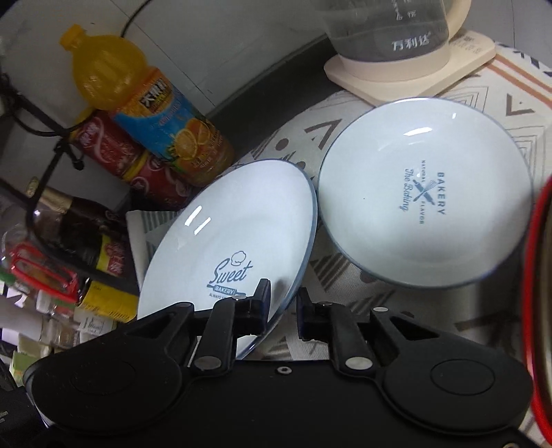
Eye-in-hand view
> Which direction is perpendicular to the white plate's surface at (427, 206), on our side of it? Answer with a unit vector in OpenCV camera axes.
(-0.47, -0.37, -0.80)
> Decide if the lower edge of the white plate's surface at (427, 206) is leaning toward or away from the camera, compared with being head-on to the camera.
toward the camera
